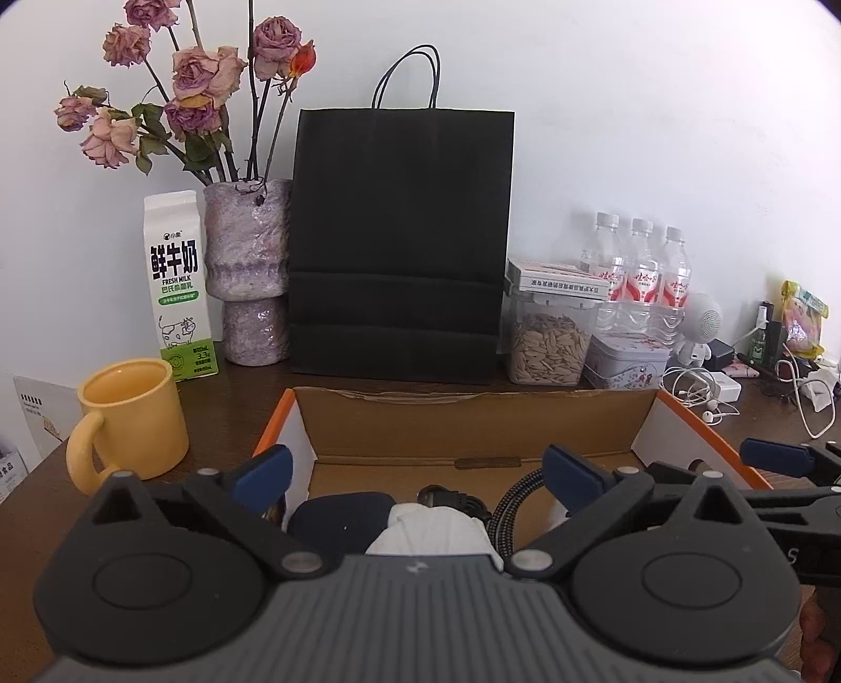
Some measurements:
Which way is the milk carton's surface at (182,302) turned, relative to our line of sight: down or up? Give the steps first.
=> Normal (right, down, forward): x=0.60, y=0.28, z=-0.75
Result: Down
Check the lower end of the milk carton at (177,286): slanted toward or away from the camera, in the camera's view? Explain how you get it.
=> Ends: lower (193,378); upper (171,192)
Axis, upper to lower (right, down, forward): x=-0.01, y=0.95, z=0.32
Result: Away
